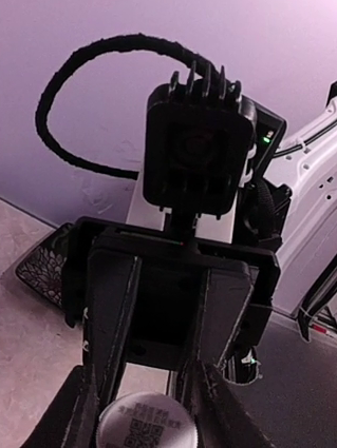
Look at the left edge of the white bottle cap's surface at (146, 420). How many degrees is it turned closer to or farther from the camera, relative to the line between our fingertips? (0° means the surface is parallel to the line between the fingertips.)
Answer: 4° closer
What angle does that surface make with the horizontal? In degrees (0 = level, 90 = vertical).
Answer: 31°
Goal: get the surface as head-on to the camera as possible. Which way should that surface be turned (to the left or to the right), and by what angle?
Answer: Turn it 4° left
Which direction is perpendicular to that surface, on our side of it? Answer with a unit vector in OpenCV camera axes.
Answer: (0.11, -0.61, -0.78)
